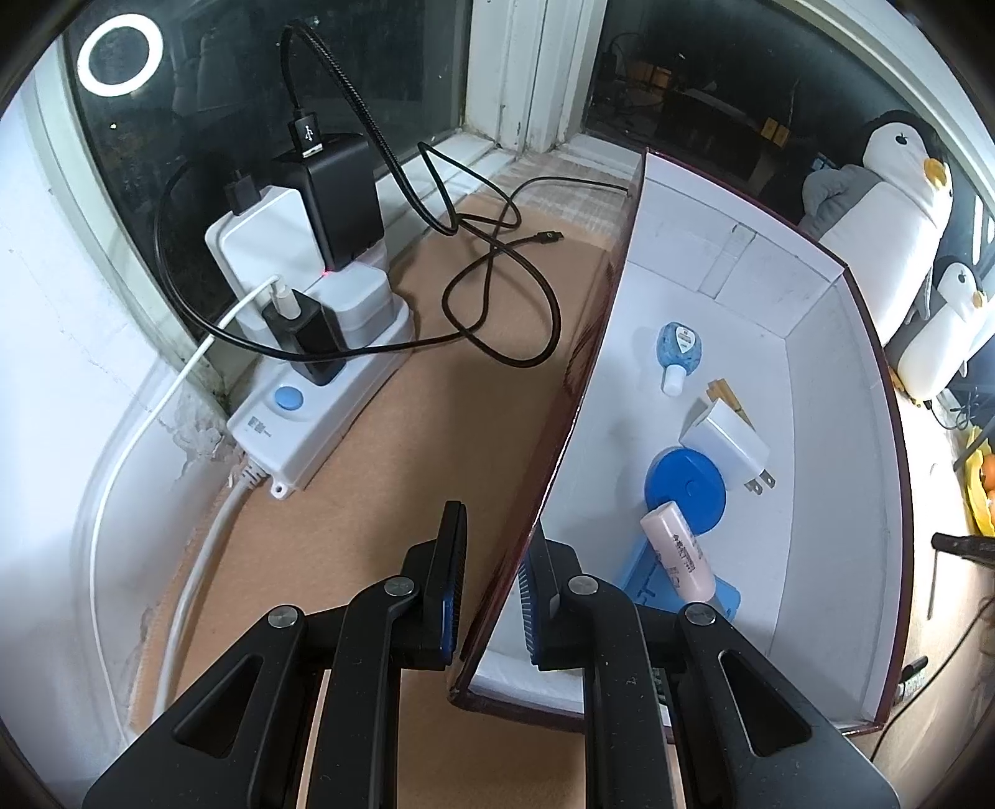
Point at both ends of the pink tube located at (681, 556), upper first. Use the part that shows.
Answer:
(655, 508) and (705, 605)
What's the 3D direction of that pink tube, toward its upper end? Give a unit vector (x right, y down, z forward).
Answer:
[-0.46, -0.83, 0.32]
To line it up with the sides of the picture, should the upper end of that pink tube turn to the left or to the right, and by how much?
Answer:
turn it to the right by 27 deg
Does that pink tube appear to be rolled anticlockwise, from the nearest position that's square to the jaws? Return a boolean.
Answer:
true
